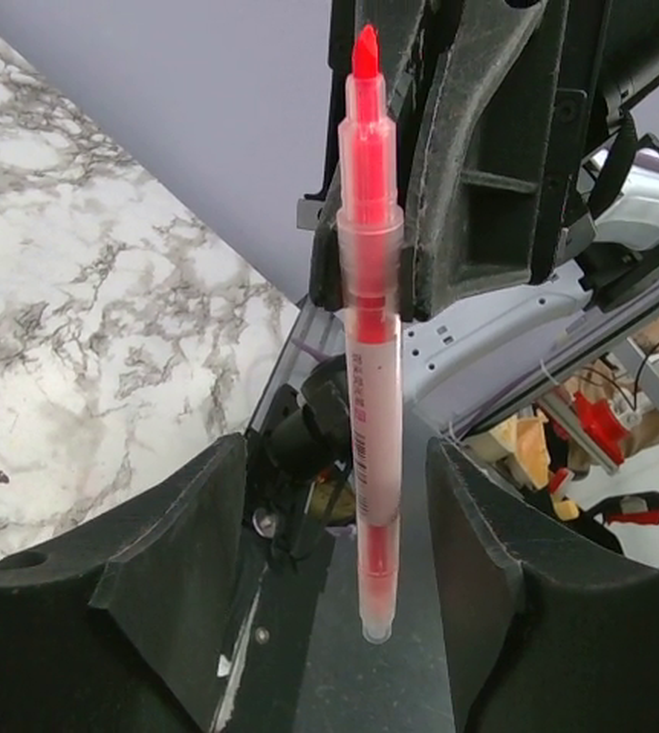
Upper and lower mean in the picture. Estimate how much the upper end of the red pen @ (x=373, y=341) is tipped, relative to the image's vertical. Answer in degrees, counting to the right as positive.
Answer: -2
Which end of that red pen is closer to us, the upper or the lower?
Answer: Upper.
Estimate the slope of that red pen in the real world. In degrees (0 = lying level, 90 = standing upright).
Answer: 44°.
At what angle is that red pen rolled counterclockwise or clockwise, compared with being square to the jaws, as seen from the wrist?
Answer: CCW by 2°.
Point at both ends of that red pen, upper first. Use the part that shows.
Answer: (x=363, y=26) and (x=382, y=642)
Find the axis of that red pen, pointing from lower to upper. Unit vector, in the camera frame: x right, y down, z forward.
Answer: (-0.07, -0.80, -0.59)
